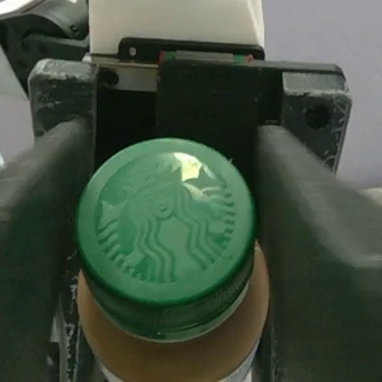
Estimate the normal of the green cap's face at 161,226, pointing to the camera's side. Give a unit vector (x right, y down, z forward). (-0.07, -0.40, -0.91)
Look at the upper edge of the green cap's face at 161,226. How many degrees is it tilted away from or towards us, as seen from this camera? 21 degrees away
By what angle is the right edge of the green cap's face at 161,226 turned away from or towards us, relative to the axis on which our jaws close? 4 degrees towards
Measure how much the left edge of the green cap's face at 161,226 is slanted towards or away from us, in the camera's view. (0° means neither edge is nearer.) 7 degrees away
